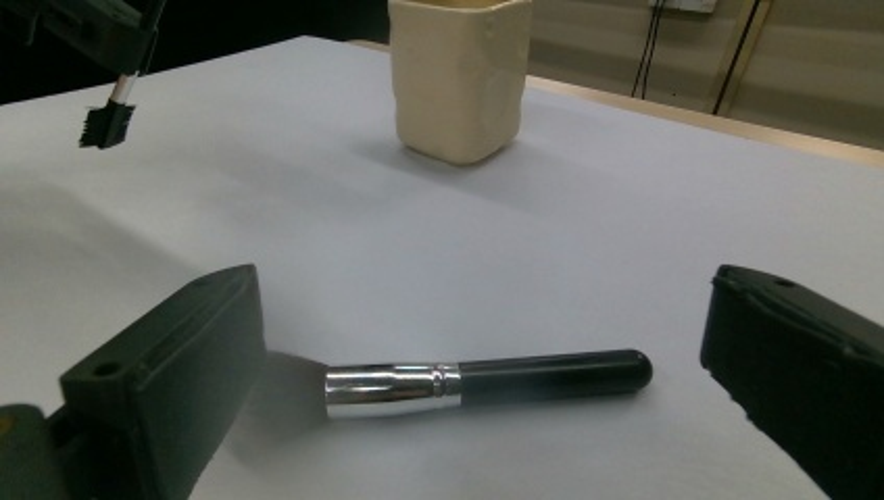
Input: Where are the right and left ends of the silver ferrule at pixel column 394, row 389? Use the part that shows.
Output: column 460, row 384 and column 326, row 394
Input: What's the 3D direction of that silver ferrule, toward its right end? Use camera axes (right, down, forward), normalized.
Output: (0.99, -0.05, 0.10)
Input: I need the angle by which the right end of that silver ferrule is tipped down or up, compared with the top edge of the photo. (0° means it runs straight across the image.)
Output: up by 4 degrees
